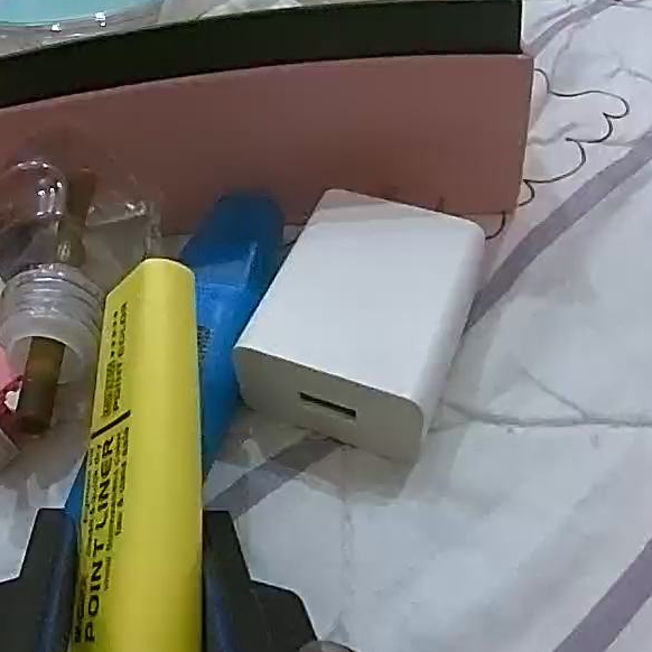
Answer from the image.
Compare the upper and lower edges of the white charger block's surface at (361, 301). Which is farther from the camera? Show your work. Normal (right, down, forward): [-0.02, -0.62, -0.78]
Result: upper
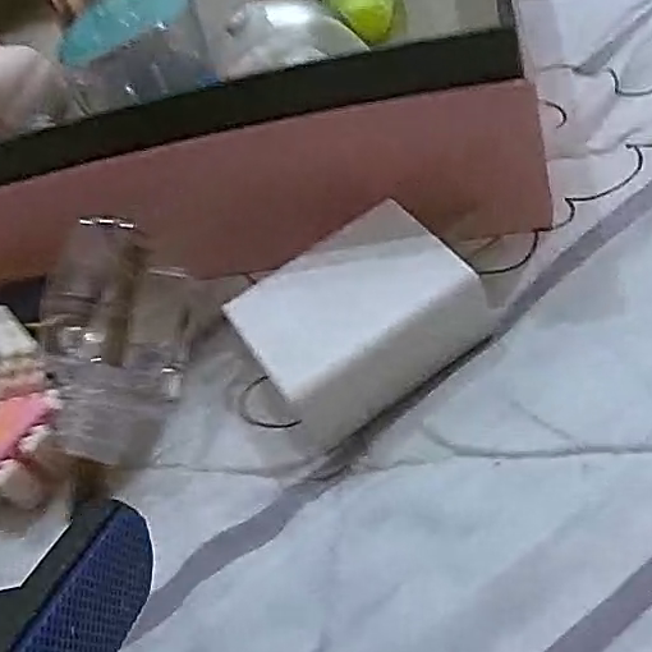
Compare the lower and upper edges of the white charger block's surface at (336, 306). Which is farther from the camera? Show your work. Normal (right, down, forward): [-0.29, -0.61, -0.74]
Result: upper
